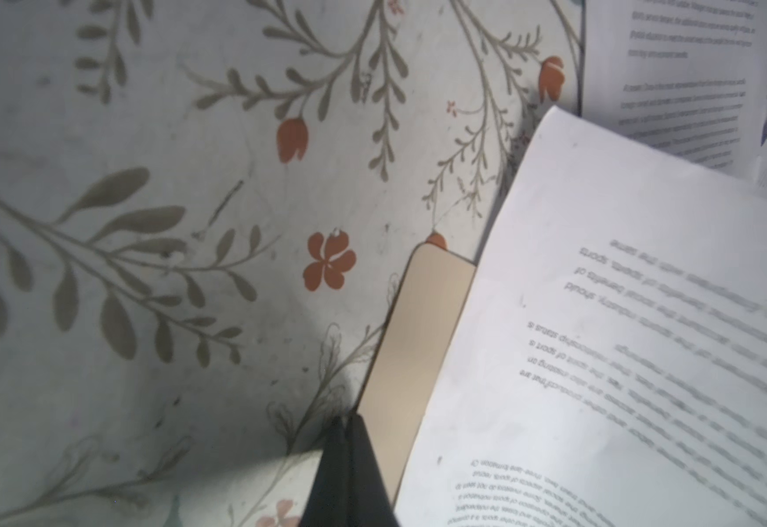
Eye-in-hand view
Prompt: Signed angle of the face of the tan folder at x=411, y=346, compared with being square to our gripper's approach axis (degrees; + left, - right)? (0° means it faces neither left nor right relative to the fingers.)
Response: -21

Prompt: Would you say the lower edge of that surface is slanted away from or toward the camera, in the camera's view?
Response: Away from the camera.

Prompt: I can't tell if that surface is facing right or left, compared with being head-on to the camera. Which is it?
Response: Right.

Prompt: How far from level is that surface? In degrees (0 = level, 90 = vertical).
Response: 4 degrees.

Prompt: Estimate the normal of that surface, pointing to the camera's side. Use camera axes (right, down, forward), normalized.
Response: [0.47, 0.17, -0.87]

